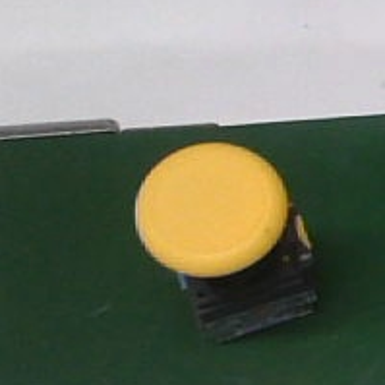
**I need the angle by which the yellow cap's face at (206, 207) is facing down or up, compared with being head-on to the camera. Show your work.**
Normal (right, down, forward): x=-0.20, y=-0.34, z=-0.92
Result: 19° up

